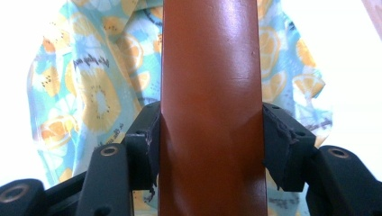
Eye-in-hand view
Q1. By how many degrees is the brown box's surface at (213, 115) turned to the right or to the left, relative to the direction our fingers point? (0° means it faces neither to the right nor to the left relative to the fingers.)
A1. Right by 2 deg

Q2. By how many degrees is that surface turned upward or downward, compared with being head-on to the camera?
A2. Up by 7 deg

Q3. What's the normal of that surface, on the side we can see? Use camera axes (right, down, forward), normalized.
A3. x=0.03, y=-0.15, z=-0.99

